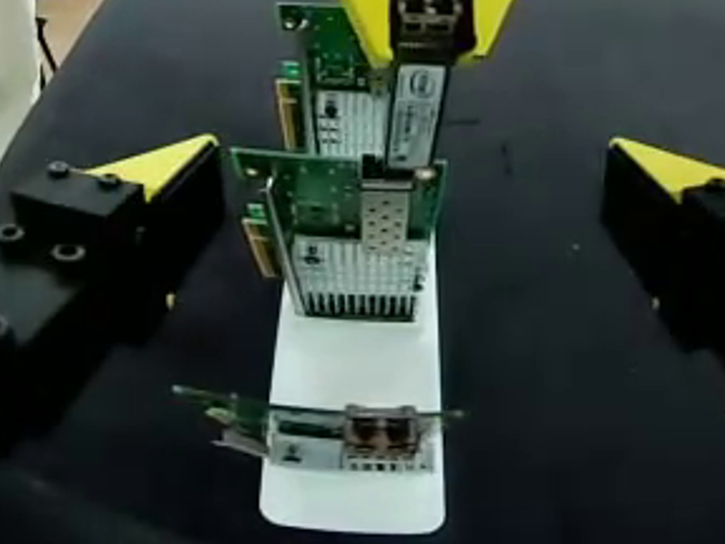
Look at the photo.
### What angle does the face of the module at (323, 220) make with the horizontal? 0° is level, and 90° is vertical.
84°

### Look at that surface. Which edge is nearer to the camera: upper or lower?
Upper

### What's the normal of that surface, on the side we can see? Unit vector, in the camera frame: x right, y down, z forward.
[-0.04, 0.86, -0.51]

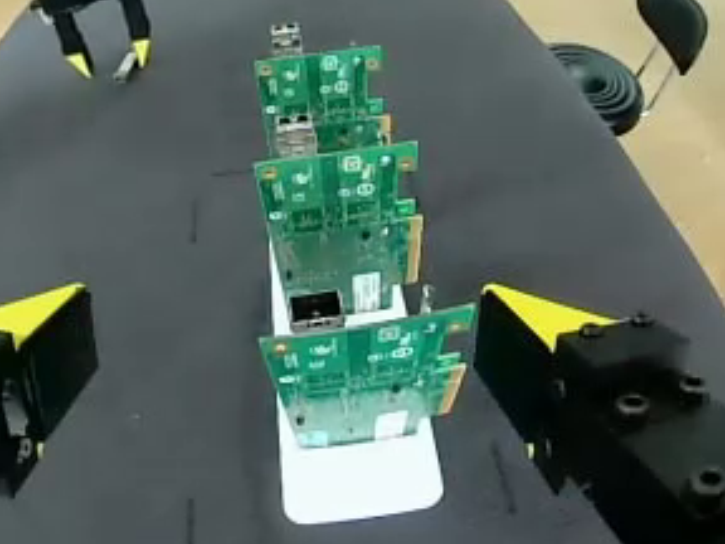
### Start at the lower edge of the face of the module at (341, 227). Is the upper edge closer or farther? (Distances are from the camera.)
Closer

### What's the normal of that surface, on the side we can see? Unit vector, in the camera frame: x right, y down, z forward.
[0.16, 0.80, -0.58]

